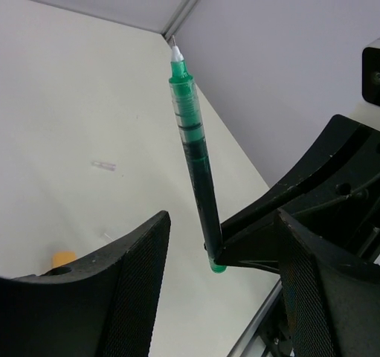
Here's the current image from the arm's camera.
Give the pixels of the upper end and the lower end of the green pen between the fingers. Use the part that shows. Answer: (173, 37) and (220, 272)
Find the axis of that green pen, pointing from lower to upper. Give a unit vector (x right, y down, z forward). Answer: x=-0.19, y=-0.81, z=-0.56
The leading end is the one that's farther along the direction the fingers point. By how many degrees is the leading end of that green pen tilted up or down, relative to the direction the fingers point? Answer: Up by 75°
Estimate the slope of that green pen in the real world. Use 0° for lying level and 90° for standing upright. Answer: 42°
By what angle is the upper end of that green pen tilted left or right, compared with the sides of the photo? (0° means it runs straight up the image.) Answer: Left by 11°
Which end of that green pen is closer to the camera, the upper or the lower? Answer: Upper
